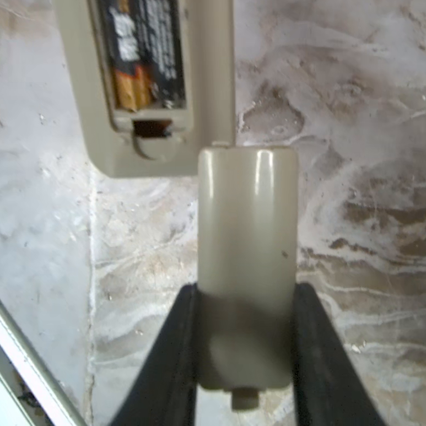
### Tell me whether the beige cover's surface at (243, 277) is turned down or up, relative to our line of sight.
down

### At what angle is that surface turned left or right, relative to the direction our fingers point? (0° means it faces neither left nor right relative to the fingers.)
1 deg left

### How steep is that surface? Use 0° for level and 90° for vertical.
15 deg

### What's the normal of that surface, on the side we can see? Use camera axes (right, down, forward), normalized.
(-0.08, 0.34, -0.94)

